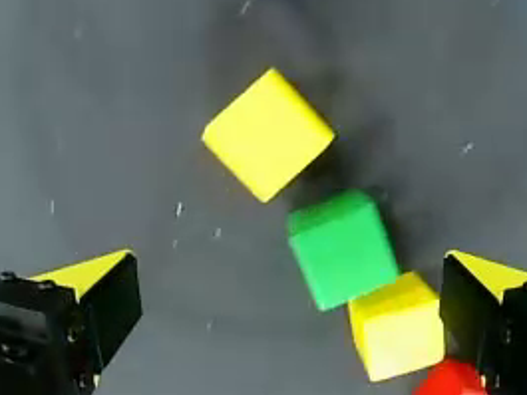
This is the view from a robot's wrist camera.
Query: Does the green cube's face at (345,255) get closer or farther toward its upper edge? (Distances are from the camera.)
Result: closer
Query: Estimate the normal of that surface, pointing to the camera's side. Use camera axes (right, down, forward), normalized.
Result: x=-0.05, y=0.20, z=-0.98
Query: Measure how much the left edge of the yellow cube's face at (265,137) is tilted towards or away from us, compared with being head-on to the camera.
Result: 0°
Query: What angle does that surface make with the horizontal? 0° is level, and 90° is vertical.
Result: 1°
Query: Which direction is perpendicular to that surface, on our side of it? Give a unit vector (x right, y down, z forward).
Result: x=-0.01, y=0.19, z=-0.98
